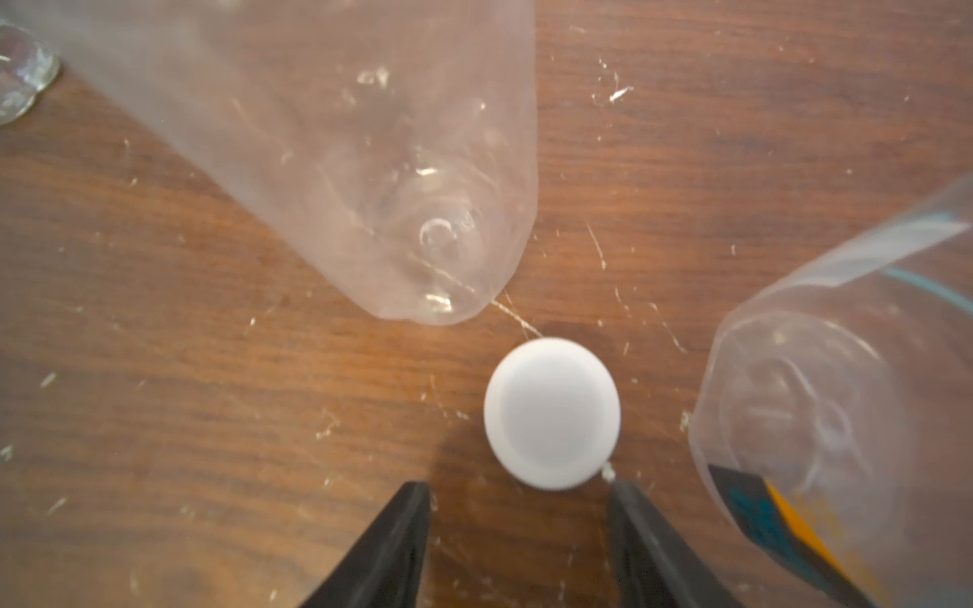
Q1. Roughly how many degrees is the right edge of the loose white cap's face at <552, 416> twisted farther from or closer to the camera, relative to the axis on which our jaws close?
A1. 2° closer

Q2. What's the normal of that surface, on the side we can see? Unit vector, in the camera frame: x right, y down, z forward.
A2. (-0.09, -0.31, -0.95)

